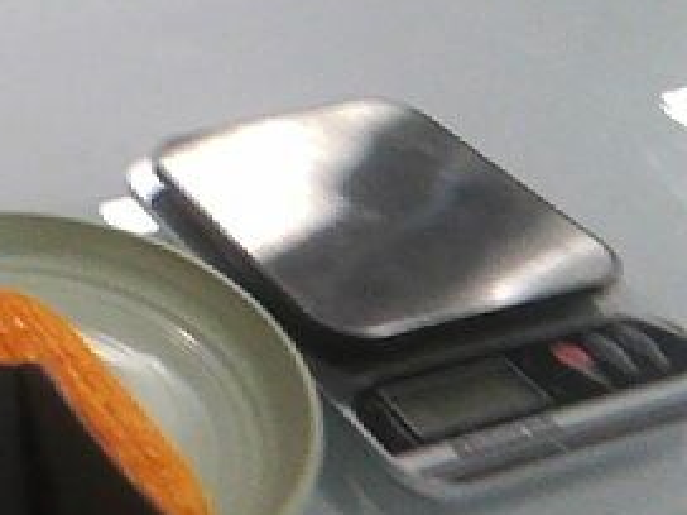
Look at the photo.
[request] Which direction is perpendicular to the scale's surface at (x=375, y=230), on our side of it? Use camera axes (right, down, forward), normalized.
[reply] [0.18, -0.81, -0.56]
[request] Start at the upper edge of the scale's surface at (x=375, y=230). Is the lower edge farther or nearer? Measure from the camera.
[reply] nearer
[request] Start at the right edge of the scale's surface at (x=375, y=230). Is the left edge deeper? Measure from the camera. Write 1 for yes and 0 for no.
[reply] 0
